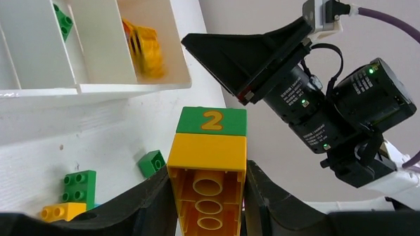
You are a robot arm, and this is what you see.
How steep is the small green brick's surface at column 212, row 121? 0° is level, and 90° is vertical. 66 degrees
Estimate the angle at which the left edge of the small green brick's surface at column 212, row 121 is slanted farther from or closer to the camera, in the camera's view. 0 degrees
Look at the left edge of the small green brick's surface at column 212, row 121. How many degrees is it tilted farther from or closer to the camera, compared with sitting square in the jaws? 2 degrees closer
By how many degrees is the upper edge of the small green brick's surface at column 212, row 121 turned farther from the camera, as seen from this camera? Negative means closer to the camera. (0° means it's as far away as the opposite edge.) 51
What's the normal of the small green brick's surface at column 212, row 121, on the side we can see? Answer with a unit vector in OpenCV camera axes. x=-0.01, y=-0.78, z=-0.63
